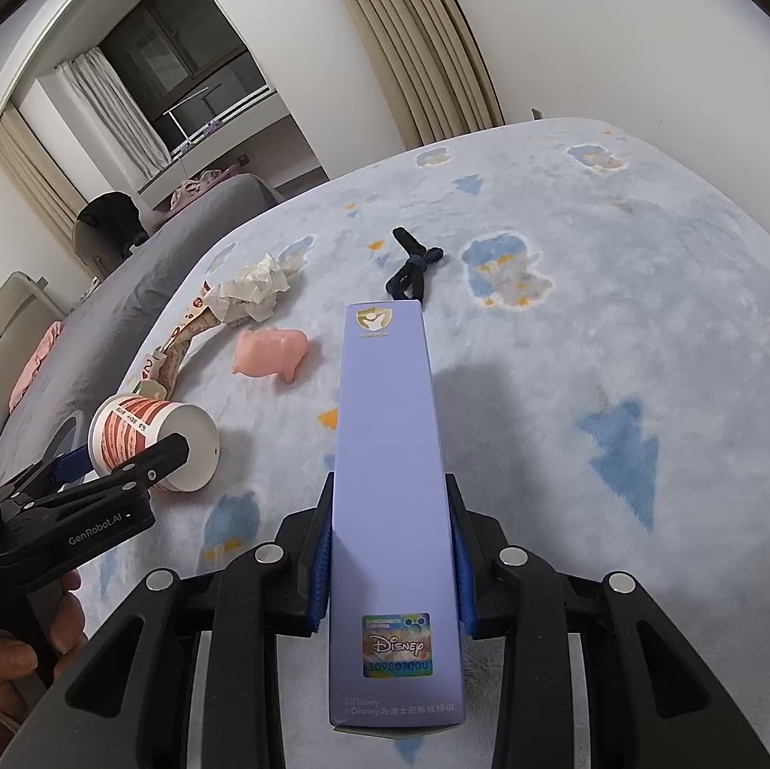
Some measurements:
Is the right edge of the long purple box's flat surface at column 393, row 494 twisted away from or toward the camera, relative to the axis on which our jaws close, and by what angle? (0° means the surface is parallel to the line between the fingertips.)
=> 4° toward
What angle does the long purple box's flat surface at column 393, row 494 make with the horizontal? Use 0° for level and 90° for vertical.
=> 19°
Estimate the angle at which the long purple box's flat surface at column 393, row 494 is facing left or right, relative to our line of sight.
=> 3° left
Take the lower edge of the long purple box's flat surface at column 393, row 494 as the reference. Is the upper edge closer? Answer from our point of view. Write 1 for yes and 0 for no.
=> 0
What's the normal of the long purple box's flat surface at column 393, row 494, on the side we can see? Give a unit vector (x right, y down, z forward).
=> x=-0.07, y=-0.65, z=-0.76
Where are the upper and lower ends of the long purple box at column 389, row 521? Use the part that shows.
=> column 384, row 301 and column 395, row 736
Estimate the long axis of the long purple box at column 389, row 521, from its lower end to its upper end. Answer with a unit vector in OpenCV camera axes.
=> x=-0.01, y=-0.75, z=0.66
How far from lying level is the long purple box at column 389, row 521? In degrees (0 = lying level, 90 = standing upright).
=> 1°
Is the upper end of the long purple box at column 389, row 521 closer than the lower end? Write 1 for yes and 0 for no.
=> 0
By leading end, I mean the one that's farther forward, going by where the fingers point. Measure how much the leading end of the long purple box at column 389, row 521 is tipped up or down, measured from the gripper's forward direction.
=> 37° up
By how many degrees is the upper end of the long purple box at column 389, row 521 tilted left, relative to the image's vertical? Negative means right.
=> 1
